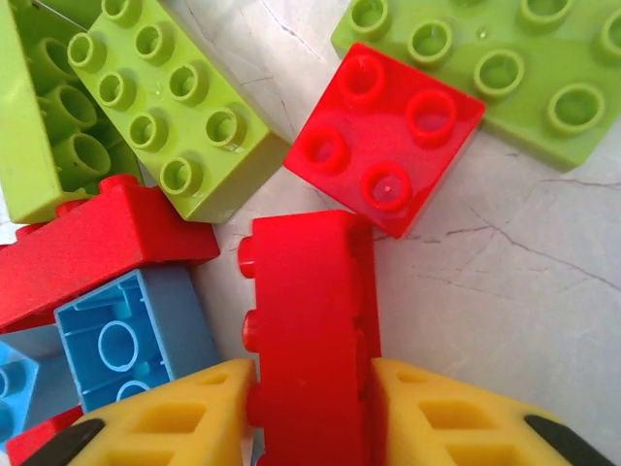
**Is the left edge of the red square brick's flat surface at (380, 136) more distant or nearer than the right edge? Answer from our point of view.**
More distant

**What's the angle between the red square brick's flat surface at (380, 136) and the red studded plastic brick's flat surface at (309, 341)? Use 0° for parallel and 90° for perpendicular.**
6°

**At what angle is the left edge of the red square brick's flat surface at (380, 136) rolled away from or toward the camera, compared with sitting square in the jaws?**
18° away

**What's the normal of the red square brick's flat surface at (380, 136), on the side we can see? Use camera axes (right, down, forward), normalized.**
[-0.32, -0.03, -0.95]

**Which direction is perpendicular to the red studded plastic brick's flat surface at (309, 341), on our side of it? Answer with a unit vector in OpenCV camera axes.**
[-0.22, -0.01, -0.97]

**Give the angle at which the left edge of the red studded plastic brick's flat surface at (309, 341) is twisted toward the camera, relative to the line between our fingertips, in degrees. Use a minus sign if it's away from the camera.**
-13

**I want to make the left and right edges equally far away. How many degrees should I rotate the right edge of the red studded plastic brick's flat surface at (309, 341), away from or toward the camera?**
Turn it 14° away from the camera

